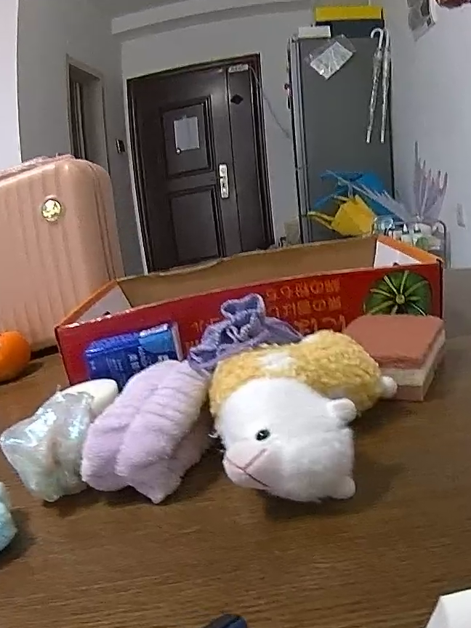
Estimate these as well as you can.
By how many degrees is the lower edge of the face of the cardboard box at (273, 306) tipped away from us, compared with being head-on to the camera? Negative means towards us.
13
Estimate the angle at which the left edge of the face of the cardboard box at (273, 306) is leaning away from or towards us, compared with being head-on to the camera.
4° towards us
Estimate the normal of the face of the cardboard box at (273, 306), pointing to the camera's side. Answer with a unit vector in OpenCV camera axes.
x=0.00, y=0.24, z=-0.97
